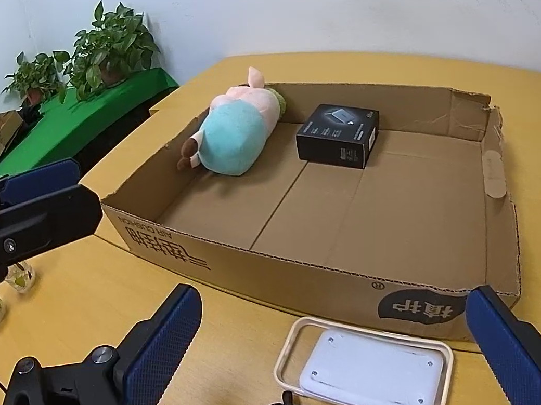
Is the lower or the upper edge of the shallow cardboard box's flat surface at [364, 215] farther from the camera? Upper.
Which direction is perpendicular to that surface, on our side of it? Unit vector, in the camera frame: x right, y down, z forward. (-0.23, -0.72, -0.66)
